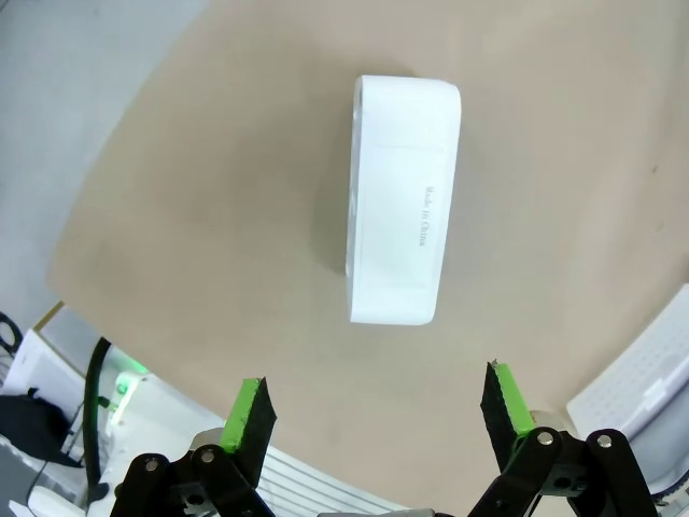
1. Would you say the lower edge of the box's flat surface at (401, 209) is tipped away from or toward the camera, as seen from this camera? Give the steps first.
Normal (right, down, forward): (-0.01, 0.39, -0.92)
Result: away
